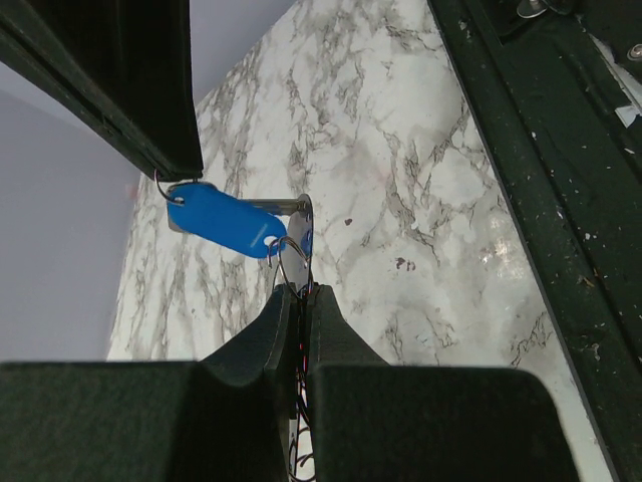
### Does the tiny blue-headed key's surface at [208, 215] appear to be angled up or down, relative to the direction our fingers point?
Up.

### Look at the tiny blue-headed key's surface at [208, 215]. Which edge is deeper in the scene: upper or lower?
The lower edge.

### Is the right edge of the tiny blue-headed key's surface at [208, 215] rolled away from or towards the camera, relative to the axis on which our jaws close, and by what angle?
15 degrees away from the camera.

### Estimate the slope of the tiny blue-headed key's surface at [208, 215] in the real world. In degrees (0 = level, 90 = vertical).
71 degrees.

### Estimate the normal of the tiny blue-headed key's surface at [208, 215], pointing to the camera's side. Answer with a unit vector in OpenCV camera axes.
(0.25, 0.33, -0.91)

